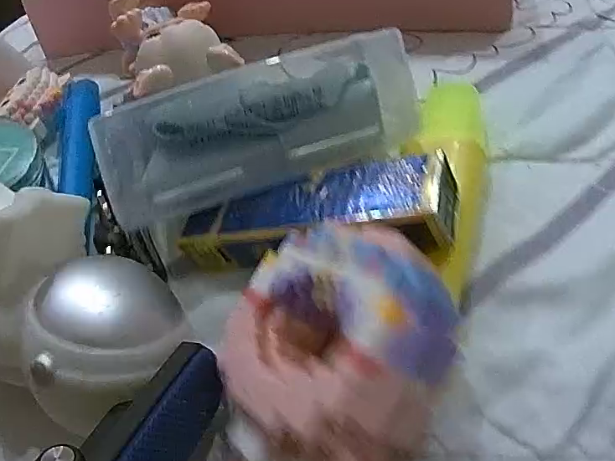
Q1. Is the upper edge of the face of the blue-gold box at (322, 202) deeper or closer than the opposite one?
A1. deeper

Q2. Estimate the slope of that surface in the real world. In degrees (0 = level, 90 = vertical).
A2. 14°

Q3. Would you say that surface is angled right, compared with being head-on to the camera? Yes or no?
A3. no

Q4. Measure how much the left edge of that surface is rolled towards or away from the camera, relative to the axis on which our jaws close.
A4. 16° away from the camera

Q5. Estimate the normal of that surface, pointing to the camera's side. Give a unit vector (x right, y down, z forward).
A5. (-0.44, -0.58, -0.69)

